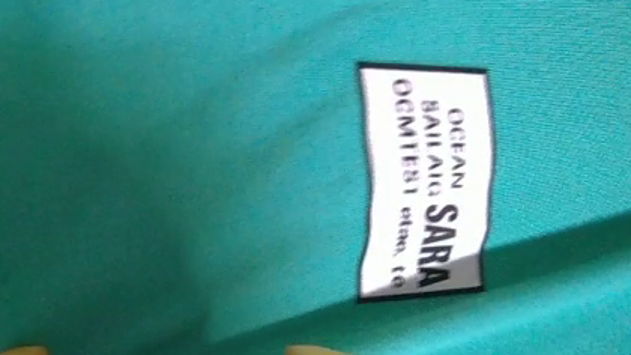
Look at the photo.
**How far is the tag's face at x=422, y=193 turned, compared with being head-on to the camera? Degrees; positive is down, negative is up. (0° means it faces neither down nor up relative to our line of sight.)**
6

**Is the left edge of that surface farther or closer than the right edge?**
Closer.

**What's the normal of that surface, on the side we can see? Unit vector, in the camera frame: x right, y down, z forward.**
x=0.50, y=0.06, z=-0.86

